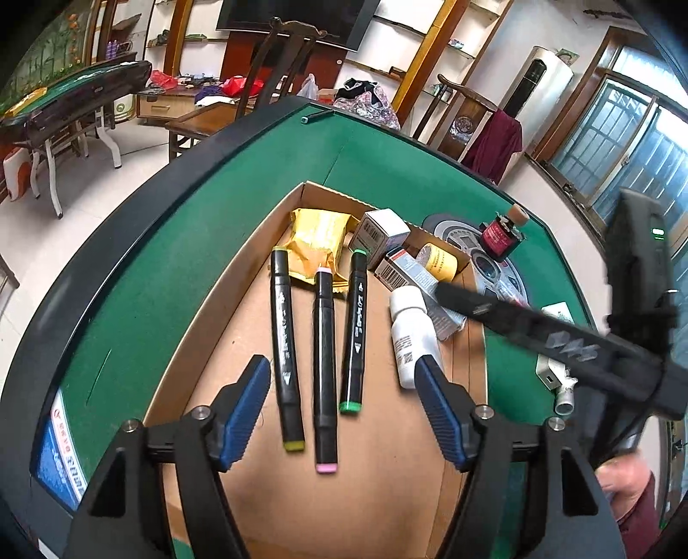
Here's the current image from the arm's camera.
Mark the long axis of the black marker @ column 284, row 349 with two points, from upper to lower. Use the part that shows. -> column 279, row 246 and column 295, row 451
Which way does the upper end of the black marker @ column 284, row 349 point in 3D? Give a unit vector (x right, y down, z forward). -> x=-0.16, y=-0.83, z=0.53
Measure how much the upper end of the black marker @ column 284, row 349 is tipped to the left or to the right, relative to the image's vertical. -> 5 degrees left.
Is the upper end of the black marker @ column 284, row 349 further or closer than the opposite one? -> Further.
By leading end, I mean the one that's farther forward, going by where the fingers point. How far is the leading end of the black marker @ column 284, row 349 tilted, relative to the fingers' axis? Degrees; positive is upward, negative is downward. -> 44
